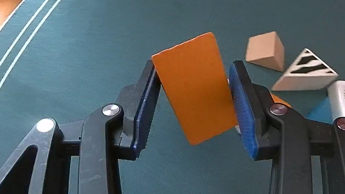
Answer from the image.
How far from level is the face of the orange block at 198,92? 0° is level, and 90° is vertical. 50 deg
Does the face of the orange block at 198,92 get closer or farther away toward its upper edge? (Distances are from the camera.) Closer
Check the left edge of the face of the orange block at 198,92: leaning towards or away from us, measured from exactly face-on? Towards us
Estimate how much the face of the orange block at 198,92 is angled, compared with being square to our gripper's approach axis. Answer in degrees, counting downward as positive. -8
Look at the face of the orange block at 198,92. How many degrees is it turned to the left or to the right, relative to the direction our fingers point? To the right by 15 deg
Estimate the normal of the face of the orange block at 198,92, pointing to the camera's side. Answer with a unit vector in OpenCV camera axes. (0.17, 0.48, -0.86)
